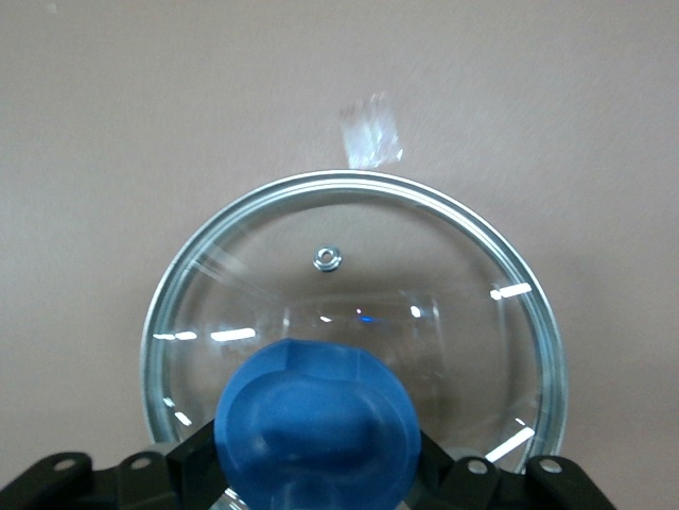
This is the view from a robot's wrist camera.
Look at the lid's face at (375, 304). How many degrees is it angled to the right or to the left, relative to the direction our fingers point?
3° to the left
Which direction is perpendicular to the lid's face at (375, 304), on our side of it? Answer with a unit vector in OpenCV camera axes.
[-0.07, 0.02, -1.00]
